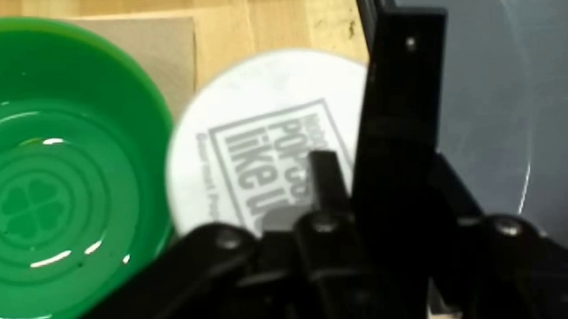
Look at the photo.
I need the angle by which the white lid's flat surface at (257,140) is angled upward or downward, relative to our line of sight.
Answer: 19° upward
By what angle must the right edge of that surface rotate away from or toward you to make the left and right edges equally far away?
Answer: Turn it 6° toward me
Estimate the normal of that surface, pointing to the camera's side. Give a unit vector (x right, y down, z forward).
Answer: [0.14, -0.30, -0.94]
